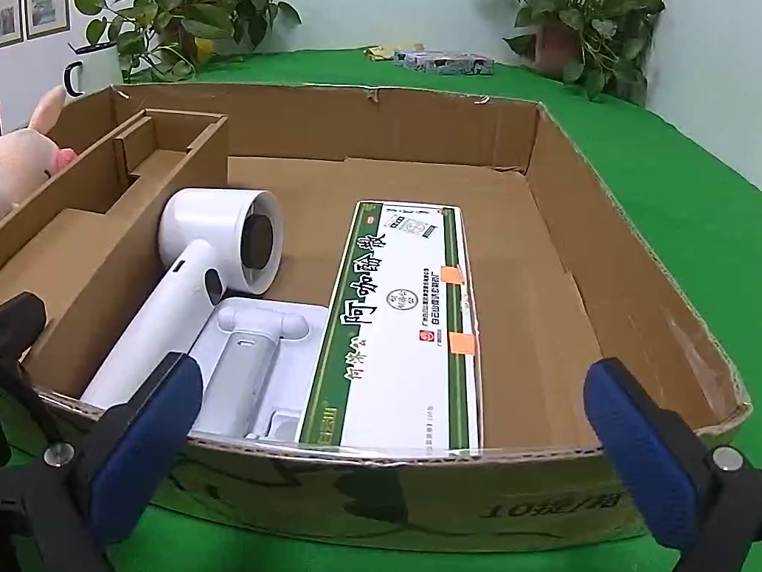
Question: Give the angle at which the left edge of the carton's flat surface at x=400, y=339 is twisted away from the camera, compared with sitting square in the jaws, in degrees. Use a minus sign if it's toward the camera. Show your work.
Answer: Normal (right, down, forward): (0.04, -0.76, -0.65)
Line between the fingertips: (1.00, 0.00, -0.02)
Result: -3

